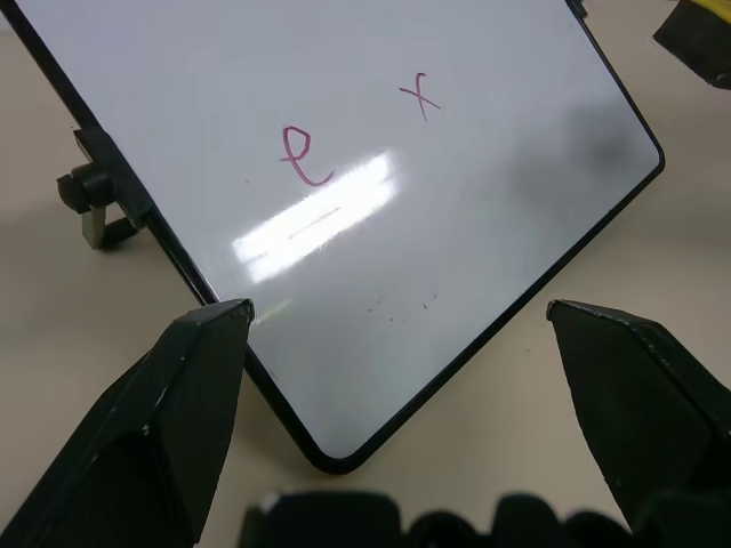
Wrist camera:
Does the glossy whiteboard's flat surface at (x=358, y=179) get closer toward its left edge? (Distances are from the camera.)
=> yes
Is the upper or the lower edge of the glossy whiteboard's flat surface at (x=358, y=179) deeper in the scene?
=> the upper edge
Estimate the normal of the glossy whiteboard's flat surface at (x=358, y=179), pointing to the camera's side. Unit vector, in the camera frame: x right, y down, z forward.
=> x=0.43, y=-0.22, z=-0.88
